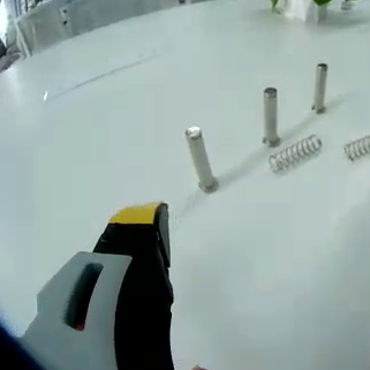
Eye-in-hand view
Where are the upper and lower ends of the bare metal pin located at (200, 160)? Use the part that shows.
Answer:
(191, 127) and (210, 192)
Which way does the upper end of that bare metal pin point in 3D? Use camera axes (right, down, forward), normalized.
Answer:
(-0.25, -0.62, -0.74)
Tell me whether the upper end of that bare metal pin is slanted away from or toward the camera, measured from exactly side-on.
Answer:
Toward.
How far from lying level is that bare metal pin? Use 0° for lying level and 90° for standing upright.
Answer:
89 degrees.
